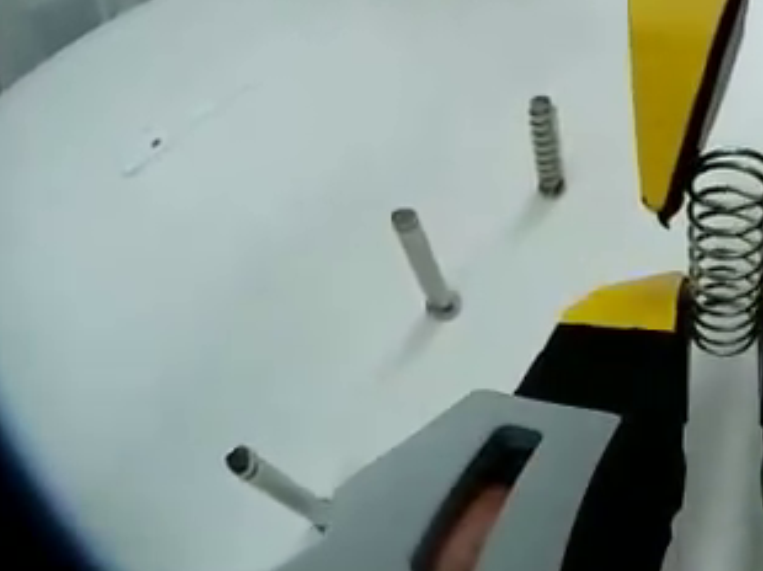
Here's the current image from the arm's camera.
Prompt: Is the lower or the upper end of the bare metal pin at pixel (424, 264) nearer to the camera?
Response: The upper end

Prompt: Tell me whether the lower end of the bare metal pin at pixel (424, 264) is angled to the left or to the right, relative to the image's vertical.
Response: To the right

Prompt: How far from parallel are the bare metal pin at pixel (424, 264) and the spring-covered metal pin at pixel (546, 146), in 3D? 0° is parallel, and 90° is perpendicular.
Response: 2 degrees

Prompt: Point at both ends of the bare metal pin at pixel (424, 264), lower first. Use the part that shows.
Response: (450, 319) and (400, 207)

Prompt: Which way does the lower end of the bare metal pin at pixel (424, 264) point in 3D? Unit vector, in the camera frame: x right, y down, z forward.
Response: x=0.33, y=0.63, z=0.71

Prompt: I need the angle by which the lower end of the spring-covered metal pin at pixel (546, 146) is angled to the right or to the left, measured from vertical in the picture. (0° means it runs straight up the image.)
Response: 8 degrees to the right

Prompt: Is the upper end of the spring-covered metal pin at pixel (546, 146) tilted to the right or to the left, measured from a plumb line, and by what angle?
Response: 1 degree to the right

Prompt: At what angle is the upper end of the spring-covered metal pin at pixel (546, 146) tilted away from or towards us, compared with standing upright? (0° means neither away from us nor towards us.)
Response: 2 degrees away from us

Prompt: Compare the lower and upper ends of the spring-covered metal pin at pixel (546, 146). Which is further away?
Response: The lower end

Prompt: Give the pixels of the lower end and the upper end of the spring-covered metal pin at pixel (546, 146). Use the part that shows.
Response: (553, 196) and (540, 96)

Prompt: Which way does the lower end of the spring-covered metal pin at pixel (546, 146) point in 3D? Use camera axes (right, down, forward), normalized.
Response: x=0.32, y=0.65, z=0.69

